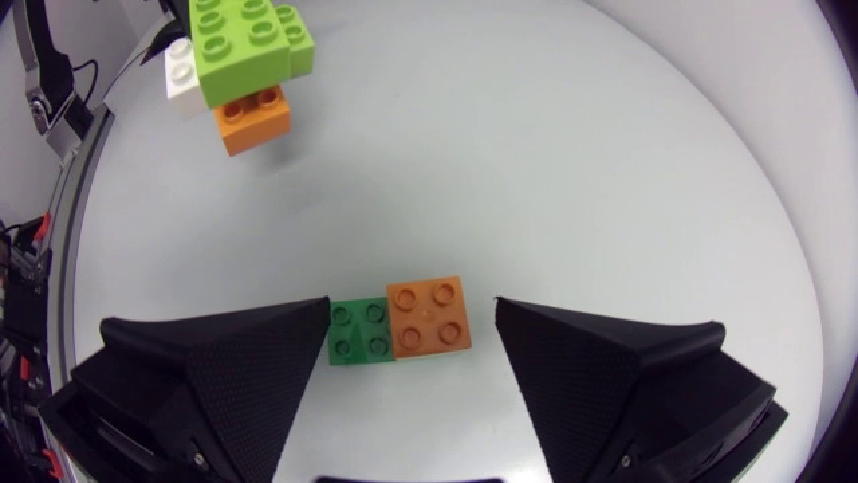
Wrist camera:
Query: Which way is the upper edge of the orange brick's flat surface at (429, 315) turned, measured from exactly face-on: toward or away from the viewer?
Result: Away from the viewer
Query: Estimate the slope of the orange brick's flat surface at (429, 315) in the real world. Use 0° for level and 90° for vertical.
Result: 0°
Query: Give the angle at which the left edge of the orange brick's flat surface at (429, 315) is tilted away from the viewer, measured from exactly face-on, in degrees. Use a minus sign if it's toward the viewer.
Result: -1
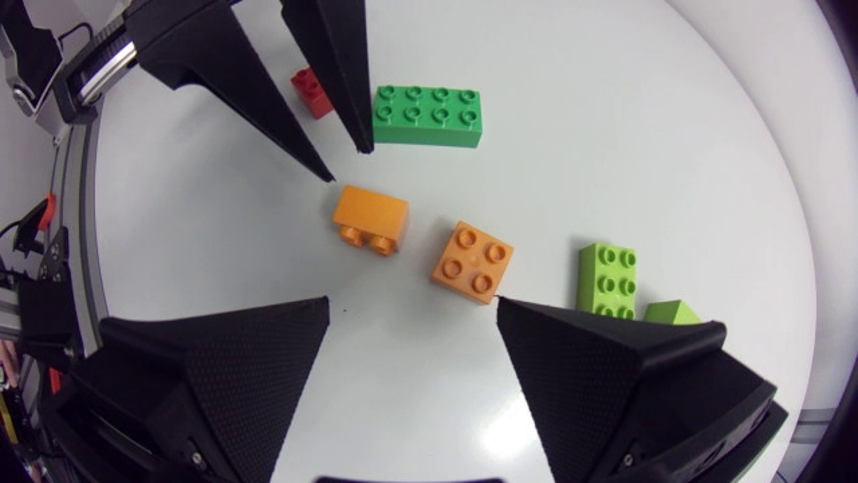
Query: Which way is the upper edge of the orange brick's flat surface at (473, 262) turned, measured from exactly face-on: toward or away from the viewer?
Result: Away from the viewer
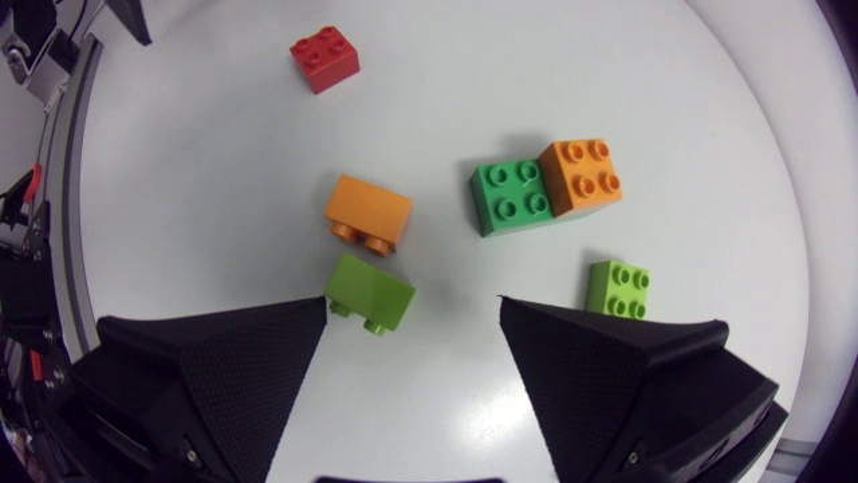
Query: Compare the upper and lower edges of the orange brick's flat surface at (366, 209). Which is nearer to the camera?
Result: The lower edge
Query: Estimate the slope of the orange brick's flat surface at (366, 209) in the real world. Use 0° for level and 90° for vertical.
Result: 1°
